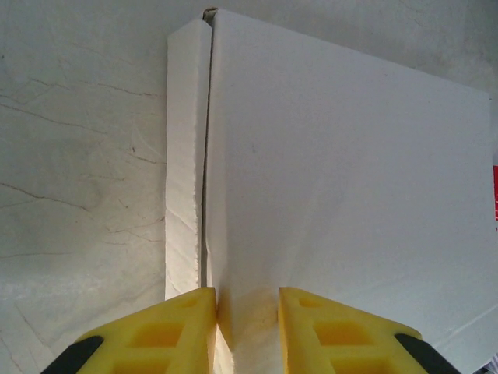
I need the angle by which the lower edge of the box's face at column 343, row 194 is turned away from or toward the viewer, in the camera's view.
away by 4°

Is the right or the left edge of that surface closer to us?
left

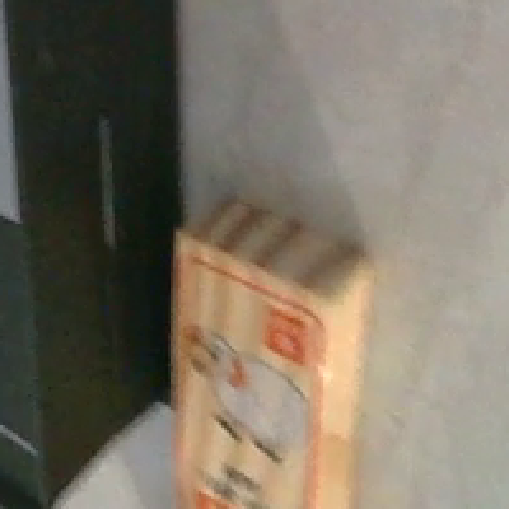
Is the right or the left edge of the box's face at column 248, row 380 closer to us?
right

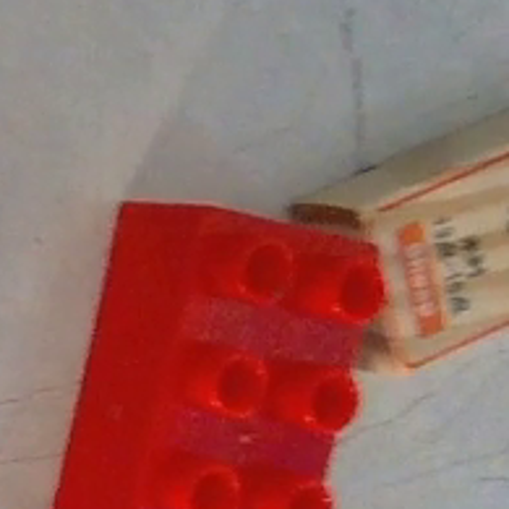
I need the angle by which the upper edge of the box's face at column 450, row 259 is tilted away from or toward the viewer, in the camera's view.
toward by 4°

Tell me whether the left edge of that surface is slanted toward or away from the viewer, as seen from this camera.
toward

